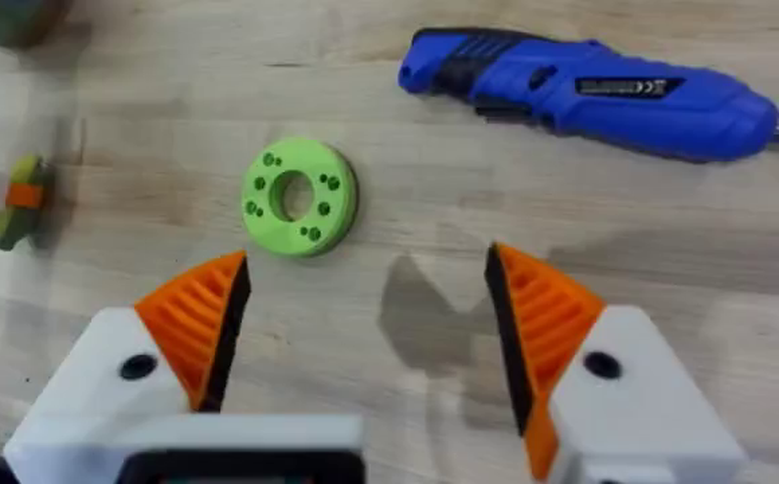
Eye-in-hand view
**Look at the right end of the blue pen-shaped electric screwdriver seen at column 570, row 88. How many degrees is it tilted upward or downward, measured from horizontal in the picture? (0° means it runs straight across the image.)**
14 degrees down

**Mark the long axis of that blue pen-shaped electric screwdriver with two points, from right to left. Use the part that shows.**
column 774, row 139 and column 405, row 46

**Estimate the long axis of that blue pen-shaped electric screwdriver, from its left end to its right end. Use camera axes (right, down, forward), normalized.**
(0.87, 0.37, -0.32)

